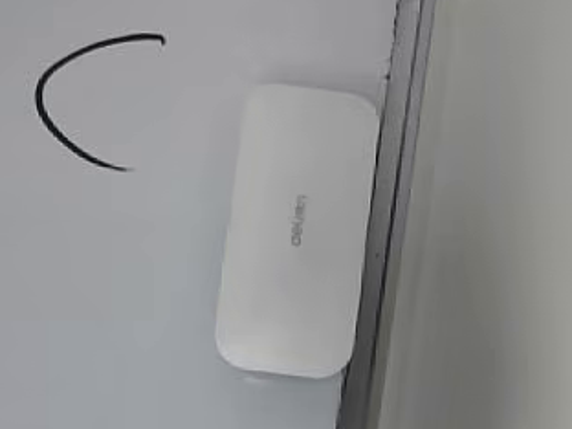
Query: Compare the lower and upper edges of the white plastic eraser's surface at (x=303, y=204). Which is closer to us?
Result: Lower
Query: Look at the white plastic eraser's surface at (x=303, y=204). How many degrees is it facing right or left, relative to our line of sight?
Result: 4 degrees left
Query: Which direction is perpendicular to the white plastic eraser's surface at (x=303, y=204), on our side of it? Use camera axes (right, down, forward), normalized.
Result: x=-0.09, y=-0.40, z=-0.91
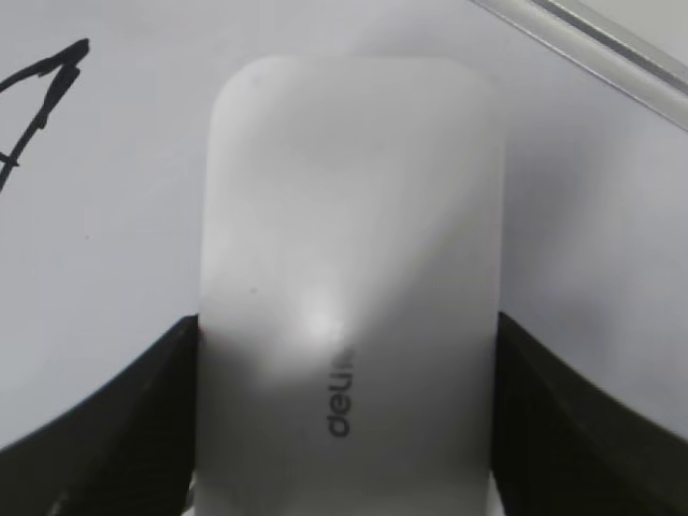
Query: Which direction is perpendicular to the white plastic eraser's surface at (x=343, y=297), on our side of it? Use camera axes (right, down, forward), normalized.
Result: x=-0.02, y=0.00, z=-1.00
